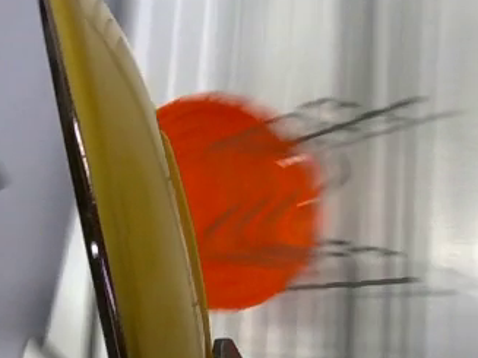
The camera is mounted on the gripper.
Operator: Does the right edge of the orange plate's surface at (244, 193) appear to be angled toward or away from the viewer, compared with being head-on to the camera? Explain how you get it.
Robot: Normal (right, down, forward): x=0.14, y=-0.23, z=-0.96
Result: Away
